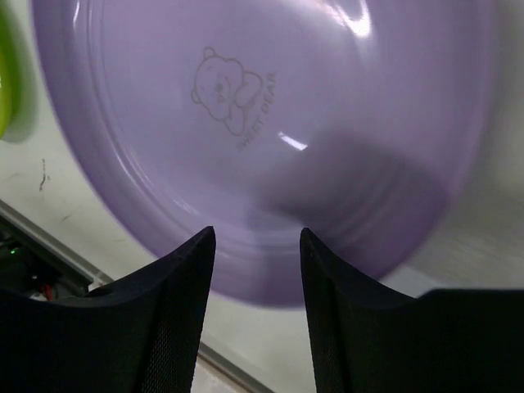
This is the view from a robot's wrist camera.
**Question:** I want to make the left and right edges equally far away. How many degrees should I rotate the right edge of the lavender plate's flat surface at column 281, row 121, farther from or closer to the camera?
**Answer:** Turn it farther from the camera by 27°.

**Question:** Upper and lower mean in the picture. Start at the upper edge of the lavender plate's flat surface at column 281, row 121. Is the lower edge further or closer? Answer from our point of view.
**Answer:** Further.

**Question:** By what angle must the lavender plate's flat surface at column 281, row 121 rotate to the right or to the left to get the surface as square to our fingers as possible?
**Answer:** Turn it right by 31°.

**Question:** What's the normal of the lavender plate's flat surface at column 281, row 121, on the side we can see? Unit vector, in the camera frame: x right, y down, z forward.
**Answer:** [-0.50, 0.39, -0.77]

